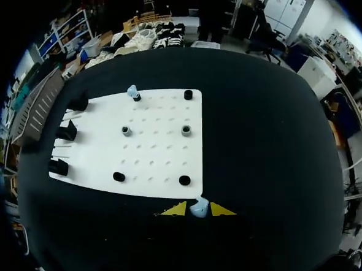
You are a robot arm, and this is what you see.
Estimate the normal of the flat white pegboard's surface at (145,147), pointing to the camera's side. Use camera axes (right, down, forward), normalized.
x=-0.04, y=-0.42, z=-0.91
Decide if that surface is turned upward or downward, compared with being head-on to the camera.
Upward.
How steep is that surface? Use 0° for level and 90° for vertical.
1 deg.
